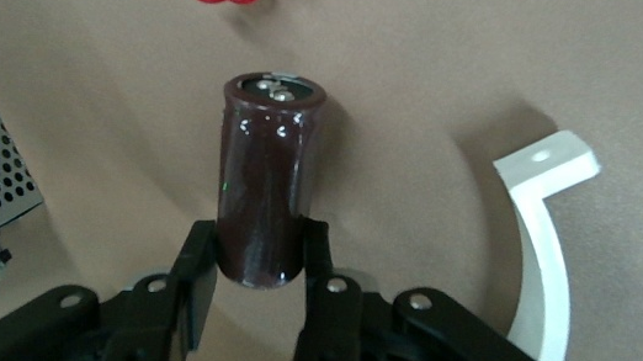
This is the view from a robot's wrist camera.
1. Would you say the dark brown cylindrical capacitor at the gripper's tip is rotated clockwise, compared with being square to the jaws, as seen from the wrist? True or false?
true
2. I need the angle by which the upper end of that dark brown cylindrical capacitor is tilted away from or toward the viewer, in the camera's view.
21 degrees toward
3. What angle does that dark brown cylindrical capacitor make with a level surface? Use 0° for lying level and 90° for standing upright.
1 degree
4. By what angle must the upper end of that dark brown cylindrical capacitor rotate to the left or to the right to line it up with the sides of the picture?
turn it 7 degrees left
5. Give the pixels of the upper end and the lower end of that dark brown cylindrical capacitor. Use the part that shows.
279,74 and 253,287
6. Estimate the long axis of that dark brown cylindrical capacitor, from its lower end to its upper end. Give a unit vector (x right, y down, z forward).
[0.14, -0.93, -0.34]
